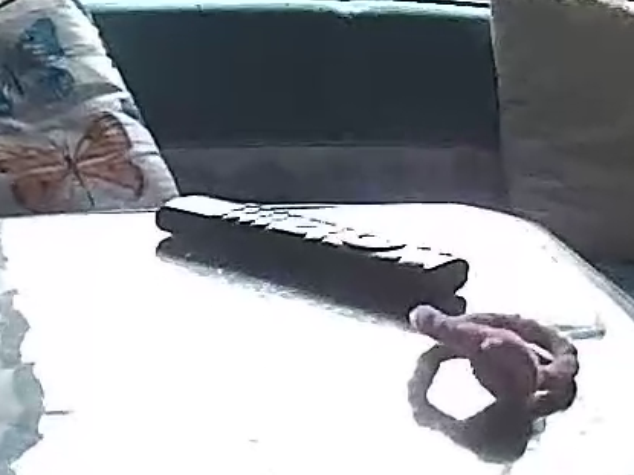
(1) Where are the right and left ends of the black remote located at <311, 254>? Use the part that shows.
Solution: <465, 298> and <156, 215>
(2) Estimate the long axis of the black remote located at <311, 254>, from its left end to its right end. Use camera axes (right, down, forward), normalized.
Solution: [0.80, 0.20, -0.57]
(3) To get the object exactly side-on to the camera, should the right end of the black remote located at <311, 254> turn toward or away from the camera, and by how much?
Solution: turn it 36° away from the camera
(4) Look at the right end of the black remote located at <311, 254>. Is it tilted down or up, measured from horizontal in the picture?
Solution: down
